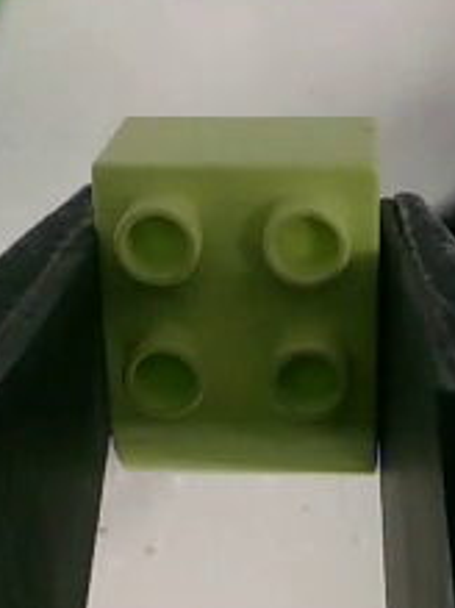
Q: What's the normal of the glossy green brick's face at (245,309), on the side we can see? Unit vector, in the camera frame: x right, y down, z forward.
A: [-0.04, 0.29, -0.96]
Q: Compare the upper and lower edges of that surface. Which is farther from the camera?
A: Lower
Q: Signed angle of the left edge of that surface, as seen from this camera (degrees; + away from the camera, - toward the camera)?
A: 2
